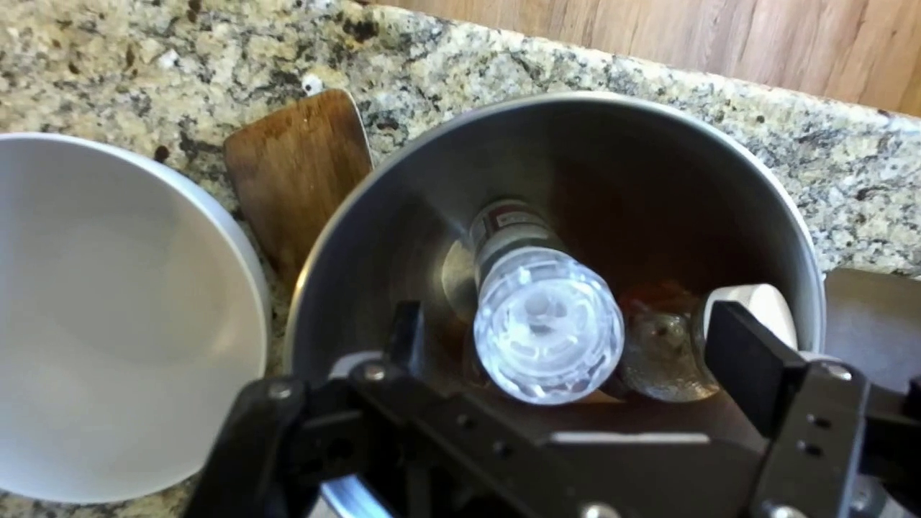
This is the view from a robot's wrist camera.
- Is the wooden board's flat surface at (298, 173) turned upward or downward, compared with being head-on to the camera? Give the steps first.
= Normal (right, down, forward): [0.09, 0.38, -0.92]
Result: downward
